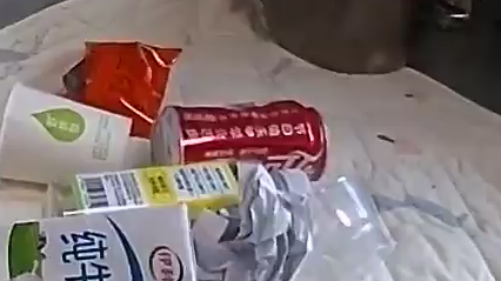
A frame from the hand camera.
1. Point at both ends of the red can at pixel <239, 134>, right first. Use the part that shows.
<327, 133> and <151, 135>
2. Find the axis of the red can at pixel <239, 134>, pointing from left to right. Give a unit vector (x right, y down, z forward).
x=0.94, y=-0.01, z=0.33
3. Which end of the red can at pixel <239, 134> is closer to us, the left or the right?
left
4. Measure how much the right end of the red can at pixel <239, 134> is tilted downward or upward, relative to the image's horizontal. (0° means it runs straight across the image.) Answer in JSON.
{"direction": "none", "degrees": 0}
